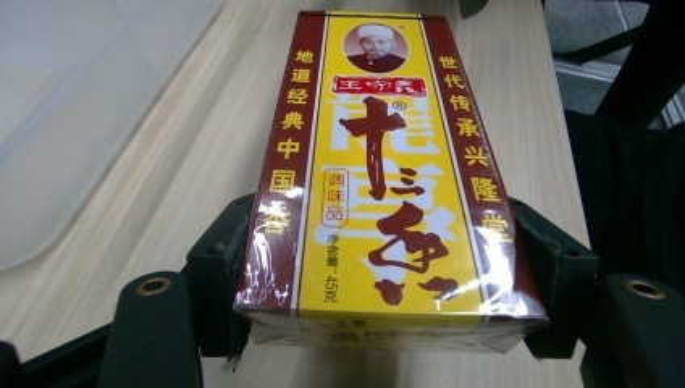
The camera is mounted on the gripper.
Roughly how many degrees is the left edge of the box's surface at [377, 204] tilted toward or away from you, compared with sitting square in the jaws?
toward by 1°
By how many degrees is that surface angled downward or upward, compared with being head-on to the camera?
up by 34°
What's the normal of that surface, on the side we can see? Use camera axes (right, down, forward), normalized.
(0.01, -0.58, -0.81)
